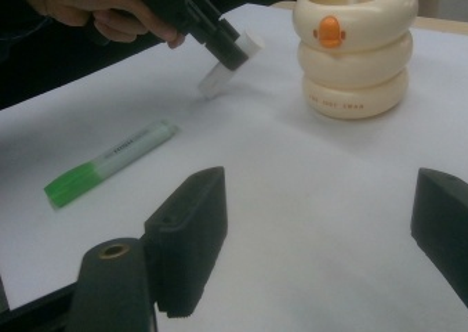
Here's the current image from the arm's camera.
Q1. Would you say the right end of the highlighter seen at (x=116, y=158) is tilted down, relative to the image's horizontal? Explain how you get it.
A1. Ends: right (x=174, y=123); left (x=48, y=199)
Result: No

